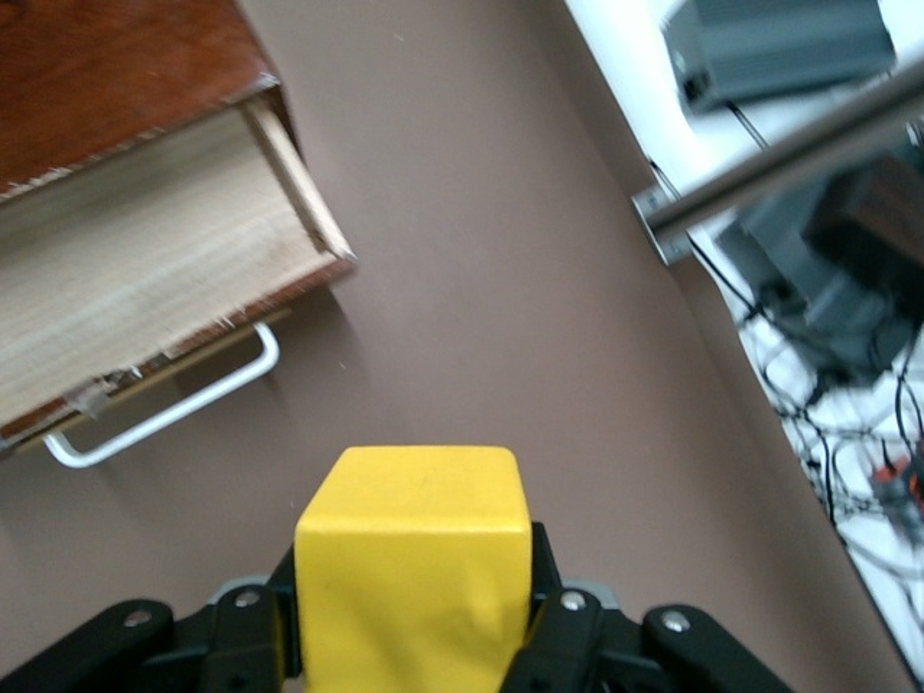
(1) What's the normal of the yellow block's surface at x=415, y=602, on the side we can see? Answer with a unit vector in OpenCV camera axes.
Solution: [-0.05, 0.14, -0.99]
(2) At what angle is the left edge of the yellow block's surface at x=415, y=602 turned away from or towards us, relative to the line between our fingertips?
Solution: 3° away
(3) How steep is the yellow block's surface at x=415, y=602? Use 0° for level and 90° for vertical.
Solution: 17°
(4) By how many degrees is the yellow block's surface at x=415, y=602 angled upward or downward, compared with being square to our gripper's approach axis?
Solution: 2° down
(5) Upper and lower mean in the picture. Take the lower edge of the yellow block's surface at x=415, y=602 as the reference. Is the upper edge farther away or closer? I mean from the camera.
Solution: Closer
